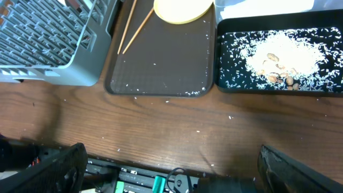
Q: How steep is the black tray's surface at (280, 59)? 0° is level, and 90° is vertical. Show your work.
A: Normal (right, down, forward): (-0.28, -0.36, -0.89)
Up: (-0.28, -0.34, -0.90)
Result: 1°
